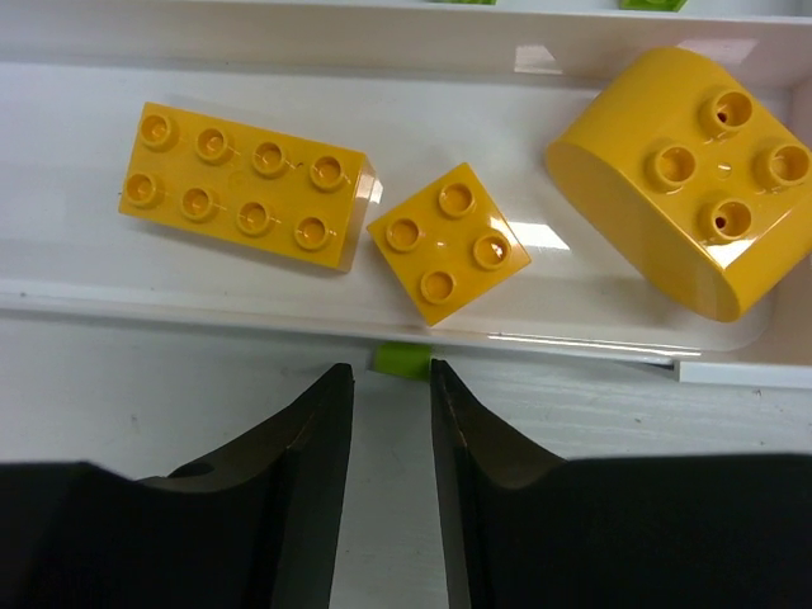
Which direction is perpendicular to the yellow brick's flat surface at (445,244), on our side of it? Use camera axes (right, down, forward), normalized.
(-0.06, 0.00, -1.00)

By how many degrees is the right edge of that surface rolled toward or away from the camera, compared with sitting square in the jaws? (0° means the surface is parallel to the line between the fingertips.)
Toward the camera by 3°.

